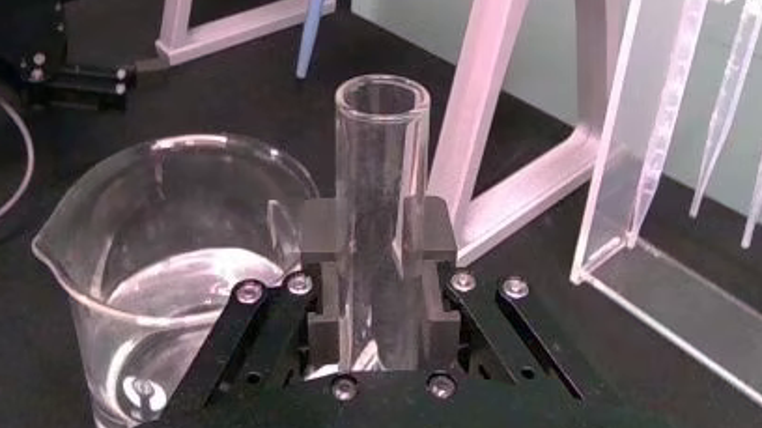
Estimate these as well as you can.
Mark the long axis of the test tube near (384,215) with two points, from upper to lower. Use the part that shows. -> (383,75) and (384,370)
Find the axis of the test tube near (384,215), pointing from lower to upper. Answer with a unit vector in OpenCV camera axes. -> [0.01, -0.85, -0.53]
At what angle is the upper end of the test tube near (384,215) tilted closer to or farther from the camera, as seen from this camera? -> closer to the camera by 33 deg
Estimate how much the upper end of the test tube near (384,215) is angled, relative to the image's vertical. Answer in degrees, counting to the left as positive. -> 0
